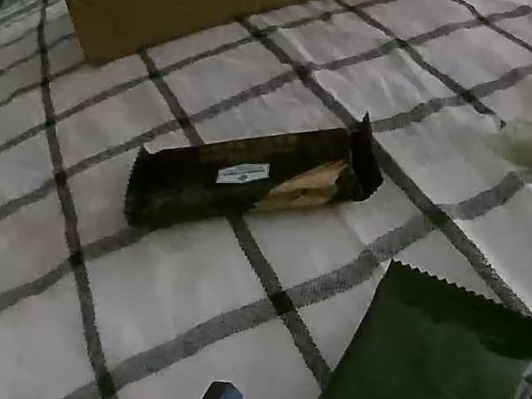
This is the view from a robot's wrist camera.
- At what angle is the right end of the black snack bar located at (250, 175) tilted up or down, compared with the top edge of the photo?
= 8 deg up
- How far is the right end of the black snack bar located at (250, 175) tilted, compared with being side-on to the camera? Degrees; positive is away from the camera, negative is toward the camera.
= -6
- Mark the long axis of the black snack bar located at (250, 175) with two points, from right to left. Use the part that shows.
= (379, 159) and (122, 197)
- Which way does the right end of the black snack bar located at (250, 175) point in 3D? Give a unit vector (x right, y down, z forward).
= x=0.99, y=-0.14, z=-0.08
